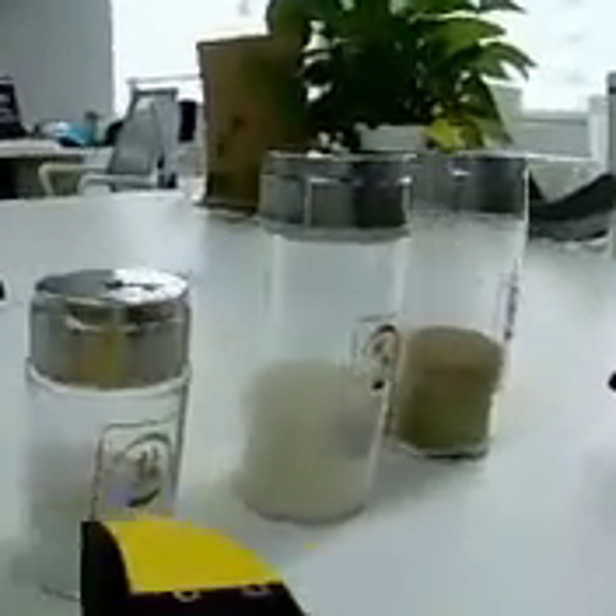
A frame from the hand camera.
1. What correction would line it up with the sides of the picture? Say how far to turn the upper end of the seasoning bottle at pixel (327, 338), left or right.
turn it 6° left
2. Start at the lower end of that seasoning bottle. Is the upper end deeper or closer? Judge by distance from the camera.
closer
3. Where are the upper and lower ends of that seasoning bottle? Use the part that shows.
(337, 153) and (298, 520)
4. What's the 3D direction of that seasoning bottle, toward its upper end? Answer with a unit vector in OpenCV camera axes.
[0.07, -0.97, -0.22]
